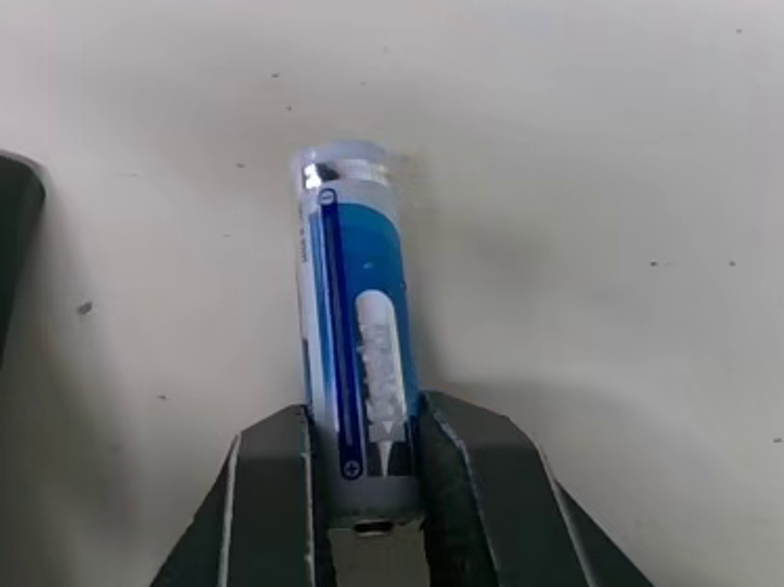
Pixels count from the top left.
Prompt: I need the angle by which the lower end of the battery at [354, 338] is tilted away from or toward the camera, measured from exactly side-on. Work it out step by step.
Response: Ends: lower [373, 532]; upper [335, 142]
Axis, upper to lower (right, down, forward): (0.11, 0.91, -0.39)
Result: Toward the camera by 21°

